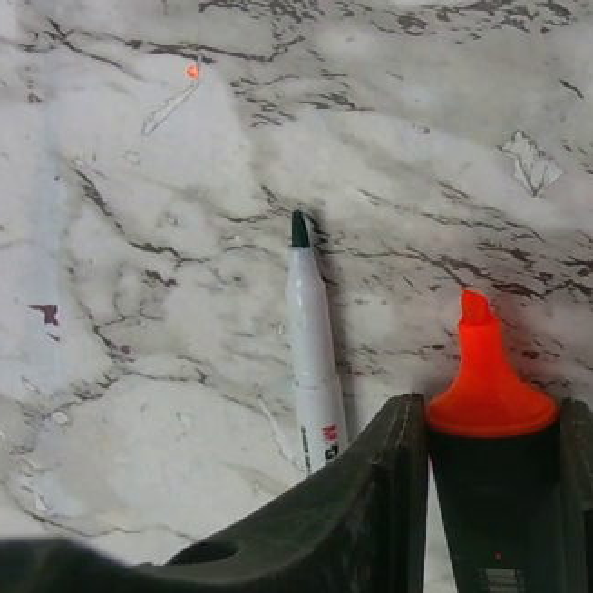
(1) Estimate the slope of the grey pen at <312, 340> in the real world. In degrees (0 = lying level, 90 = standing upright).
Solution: 4°
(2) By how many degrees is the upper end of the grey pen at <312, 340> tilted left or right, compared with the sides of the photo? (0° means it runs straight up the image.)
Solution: 6° left
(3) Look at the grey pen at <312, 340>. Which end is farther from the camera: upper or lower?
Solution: Lower
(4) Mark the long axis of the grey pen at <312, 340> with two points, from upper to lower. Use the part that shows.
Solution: <297, 211> and <327, 470>
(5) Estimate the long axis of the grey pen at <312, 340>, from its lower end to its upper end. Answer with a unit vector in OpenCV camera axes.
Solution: (-0.10, -0.95, -0.29)
